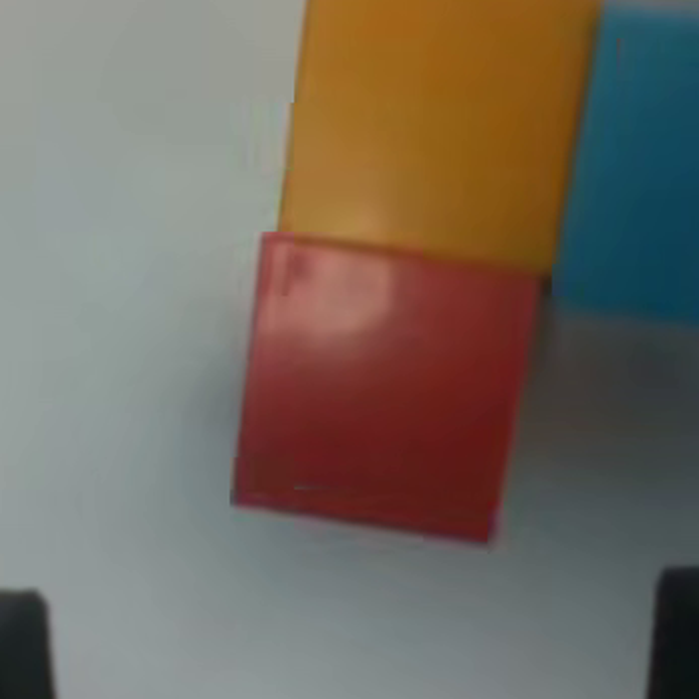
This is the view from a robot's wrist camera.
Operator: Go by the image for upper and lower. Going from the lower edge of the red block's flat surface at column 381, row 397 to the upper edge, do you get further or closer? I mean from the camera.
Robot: closer
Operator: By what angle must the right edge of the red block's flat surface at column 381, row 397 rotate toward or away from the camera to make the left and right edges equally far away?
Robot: turn it away from the camera by 3 deg
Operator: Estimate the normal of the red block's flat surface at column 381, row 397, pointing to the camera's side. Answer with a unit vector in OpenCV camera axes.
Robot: [-0.07, 0.14, -0.99]
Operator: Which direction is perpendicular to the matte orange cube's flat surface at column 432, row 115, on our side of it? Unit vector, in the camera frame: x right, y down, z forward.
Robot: [-0.08, 0.12, -0.99]
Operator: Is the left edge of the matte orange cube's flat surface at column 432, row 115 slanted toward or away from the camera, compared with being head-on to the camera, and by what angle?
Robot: away from the camera by 1 deg
